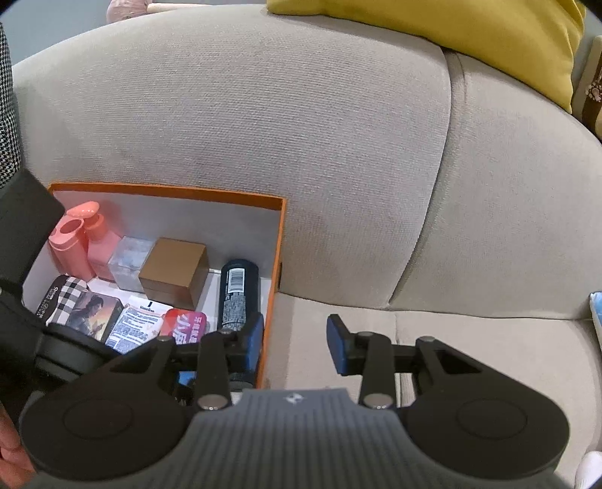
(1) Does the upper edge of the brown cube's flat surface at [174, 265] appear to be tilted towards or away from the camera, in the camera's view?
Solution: away
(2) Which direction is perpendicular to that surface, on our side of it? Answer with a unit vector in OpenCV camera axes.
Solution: x=0.13, y=-0.66, z=-0.74
